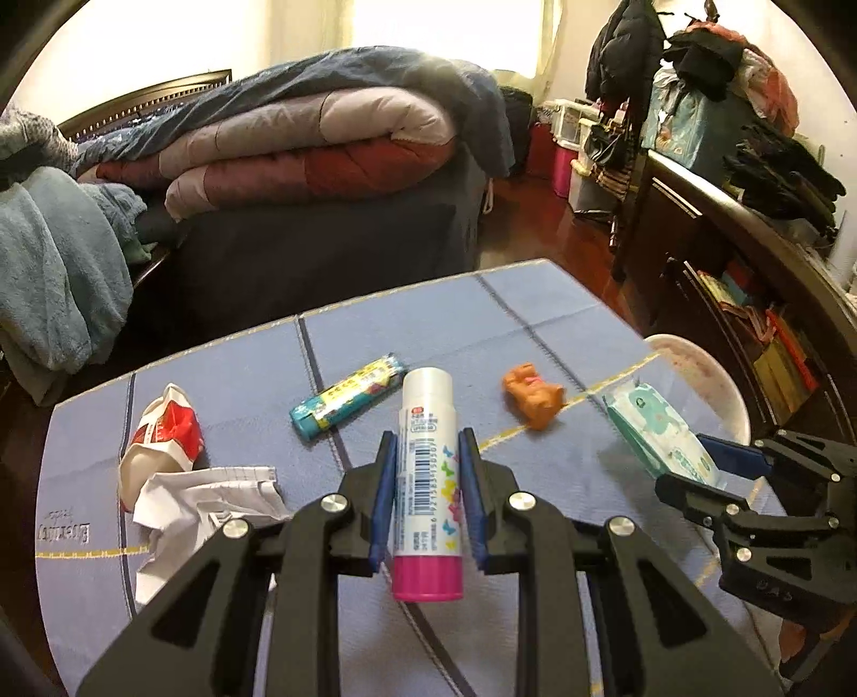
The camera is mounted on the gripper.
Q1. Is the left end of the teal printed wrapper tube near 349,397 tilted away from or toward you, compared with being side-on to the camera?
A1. toward me

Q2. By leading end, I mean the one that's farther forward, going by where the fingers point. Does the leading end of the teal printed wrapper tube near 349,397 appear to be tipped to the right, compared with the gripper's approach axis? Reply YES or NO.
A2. YES

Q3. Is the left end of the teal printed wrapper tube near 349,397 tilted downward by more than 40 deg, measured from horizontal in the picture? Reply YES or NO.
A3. NO

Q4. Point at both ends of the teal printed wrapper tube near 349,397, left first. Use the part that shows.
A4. 295,430 and 404,363

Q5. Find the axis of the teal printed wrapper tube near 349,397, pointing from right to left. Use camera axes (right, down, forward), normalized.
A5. x=-0.73, y=0.44, z=-0.51

